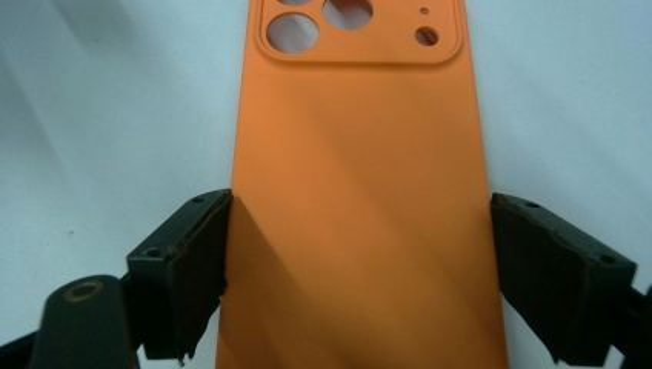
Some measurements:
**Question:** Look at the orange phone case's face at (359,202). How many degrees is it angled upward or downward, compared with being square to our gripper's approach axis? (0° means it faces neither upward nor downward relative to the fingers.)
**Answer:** up by 33°

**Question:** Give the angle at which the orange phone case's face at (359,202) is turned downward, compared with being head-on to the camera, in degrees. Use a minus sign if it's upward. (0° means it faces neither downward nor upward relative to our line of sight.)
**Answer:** -12

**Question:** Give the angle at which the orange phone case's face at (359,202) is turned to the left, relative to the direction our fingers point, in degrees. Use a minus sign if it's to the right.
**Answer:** 2

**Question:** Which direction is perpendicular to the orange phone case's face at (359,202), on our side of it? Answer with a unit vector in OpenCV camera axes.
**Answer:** x=-0.02, y=-0.26, z=-0.97

